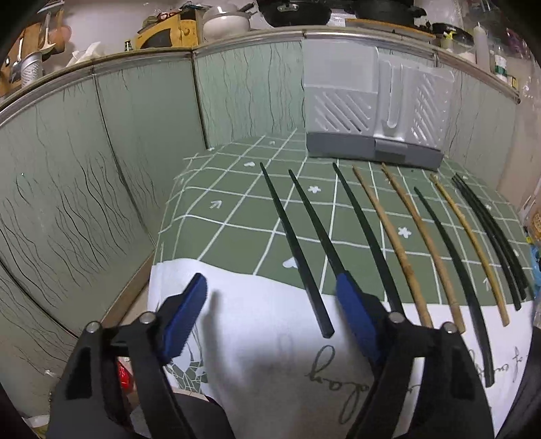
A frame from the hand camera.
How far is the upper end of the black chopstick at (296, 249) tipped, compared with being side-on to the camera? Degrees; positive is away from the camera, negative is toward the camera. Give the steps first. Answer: Ends: upper (260, 162); lower (329, 337)
Axis, lower to upper (right, down, forward): x=-0.20, y=-0.62, z=0.76
Result: 50
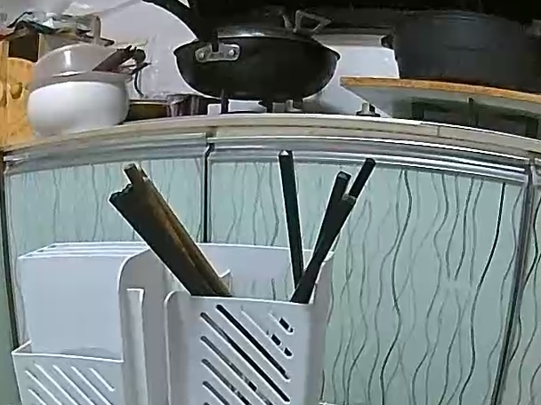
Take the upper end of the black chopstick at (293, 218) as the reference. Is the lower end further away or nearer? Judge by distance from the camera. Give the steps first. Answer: Ends: lower (300, 287); upper (285, 150)
Axis, upper to lower (right, down, forward): x=0.11, y=0.85, z=0.51
Result: further away
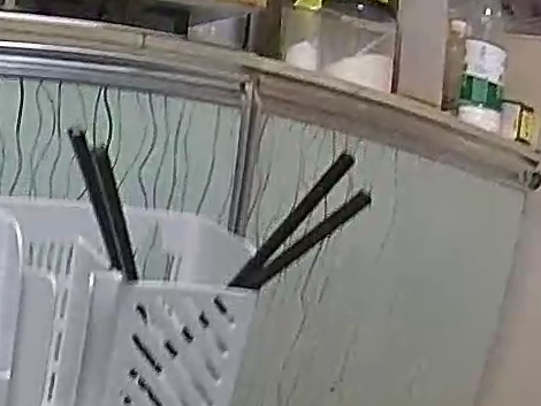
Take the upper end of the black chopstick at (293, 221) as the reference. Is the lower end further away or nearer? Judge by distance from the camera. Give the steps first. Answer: Ends: lower (233, 288); upper (351, 155)
Axis, upper to lower (right, down, forward): x=-0.63, y=0.72, z=0.29
Result: further away
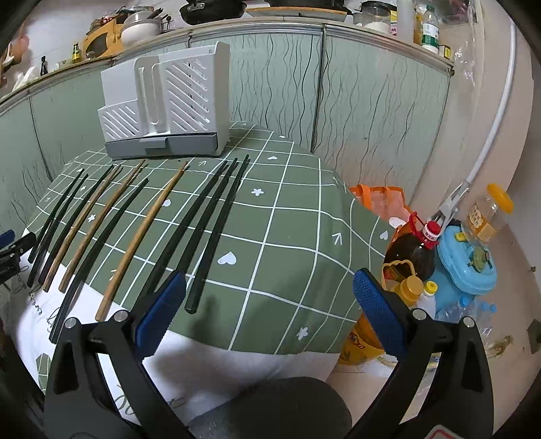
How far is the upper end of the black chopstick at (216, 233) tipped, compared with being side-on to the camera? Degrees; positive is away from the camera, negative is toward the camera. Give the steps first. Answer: Ends: upper (248, 155); lower (188, 313)
Axis, lower to upper (right, down, forward): x=0.10, y=-0.67, z=0.73
Result: 48
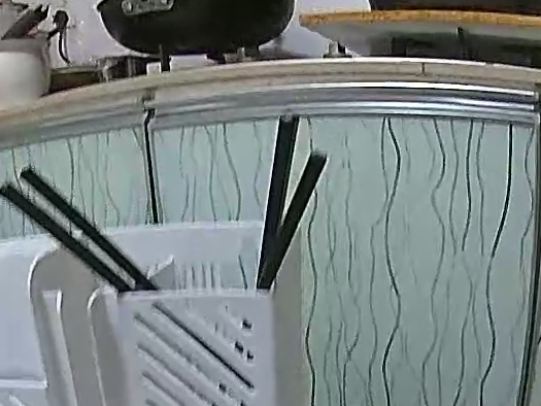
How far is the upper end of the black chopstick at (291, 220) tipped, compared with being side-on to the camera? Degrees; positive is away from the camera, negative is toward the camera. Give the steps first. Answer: Ends: upper (321, 152); lower (261, 289)
Axis, lower to upper (right, down, forward): x=0.29, y=-0.76, z=-0.58
Result: -37
